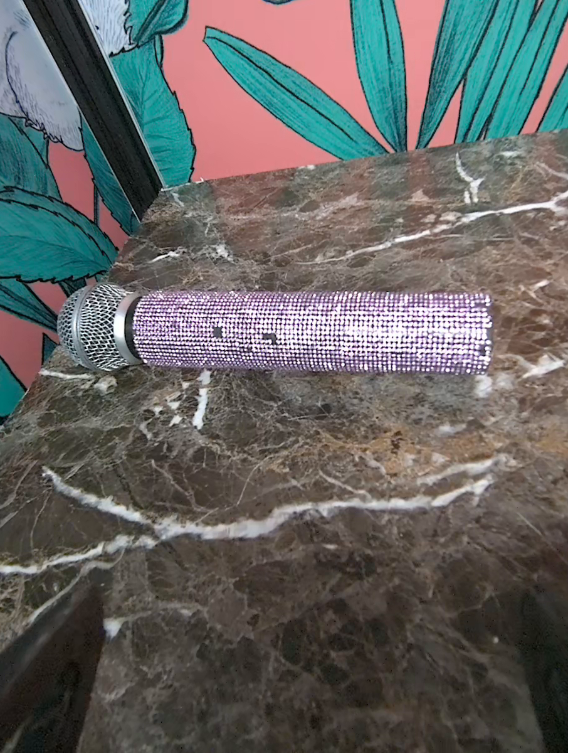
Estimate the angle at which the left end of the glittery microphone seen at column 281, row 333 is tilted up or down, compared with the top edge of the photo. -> 0°
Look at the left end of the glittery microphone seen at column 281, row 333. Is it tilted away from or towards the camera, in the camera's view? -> Away
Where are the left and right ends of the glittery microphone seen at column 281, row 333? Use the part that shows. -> column 58, row 331 and column 491, row 334
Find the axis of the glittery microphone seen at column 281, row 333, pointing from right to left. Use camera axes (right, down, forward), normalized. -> x=-0.95, y=-0.03, z=0.32
